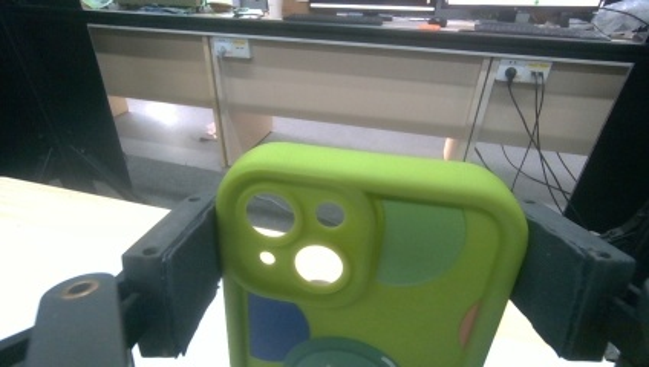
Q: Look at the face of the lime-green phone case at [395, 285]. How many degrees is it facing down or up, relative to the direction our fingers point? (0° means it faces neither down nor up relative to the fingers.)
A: 0 degrees
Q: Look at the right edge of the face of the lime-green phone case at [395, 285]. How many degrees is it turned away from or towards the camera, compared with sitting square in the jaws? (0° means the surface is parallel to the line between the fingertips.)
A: towards by 7 degrees
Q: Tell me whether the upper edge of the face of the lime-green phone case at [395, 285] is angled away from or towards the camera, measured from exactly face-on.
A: towards
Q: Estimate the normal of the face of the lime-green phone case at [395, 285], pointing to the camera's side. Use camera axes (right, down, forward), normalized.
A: (-0.12, 0.30, -0.95)
